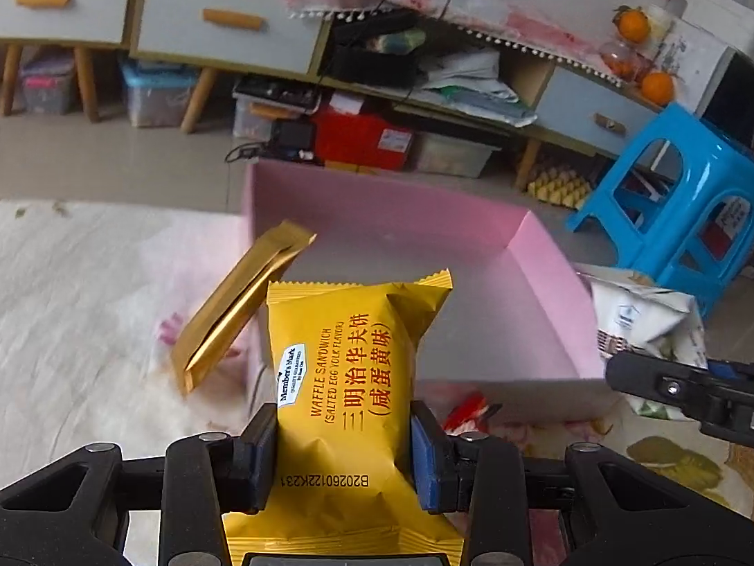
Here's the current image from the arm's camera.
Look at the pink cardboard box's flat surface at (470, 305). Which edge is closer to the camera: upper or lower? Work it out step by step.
Normal (right, down, forward): x=0.32, y=-0.71, z=-0.63
Result: Lower.
